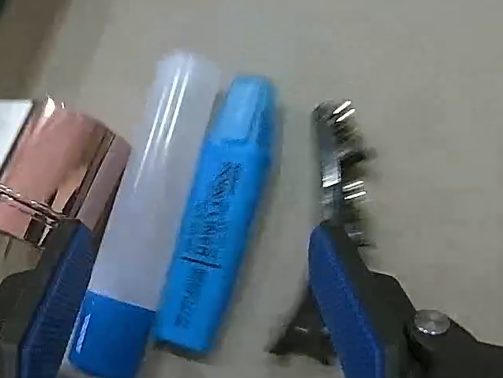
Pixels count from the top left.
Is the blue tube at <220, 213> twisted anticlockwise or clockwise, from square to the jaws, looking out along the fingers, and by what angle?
clockwise by 19 deg
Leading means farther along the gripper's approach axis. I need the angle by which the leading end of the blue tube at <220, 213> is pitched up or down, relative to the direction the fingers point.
up by 54 deg
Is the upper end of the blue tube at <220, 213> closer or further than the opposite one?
further
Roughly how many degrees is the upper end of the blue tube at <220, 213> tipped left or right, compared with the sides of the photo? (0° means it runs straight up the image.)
right by 15 deg
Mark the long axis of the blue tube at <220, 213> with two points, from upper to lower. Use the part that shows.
<256, 75> and <181, 349>
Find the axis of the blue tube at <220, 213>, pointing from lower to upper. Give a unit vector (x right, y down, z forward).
x=0.24, y=-0.95, z=0.22
